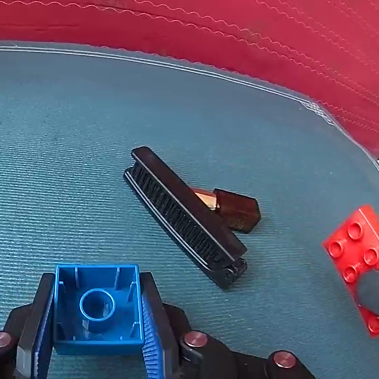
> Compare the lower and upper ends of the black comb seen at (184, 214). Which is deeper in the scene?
upper
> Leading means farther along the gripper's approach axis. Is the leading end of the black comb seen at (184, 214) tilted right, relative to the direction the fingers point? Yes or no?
no
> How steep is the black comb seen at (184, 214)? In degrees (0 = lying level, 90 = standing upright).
5 degrees
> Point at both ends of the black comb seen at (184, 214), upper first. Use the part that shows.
(127, 155) and (239, 276)
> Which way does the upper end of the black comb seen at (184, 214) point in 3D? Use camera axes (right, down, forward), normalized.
x=-0.68, y=-0.68, z=0.26
